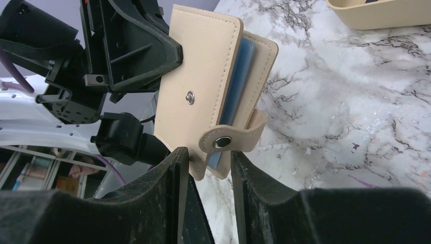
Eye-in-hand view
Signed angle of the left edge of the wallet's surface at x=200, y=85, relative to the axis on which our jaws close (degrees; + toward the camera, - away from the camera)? -48
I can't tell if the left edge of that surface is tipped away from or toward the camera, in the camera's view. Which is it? away
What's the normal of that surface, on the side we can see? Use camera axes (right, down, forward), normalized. x=-0.75, y=0.09, z=-0.66
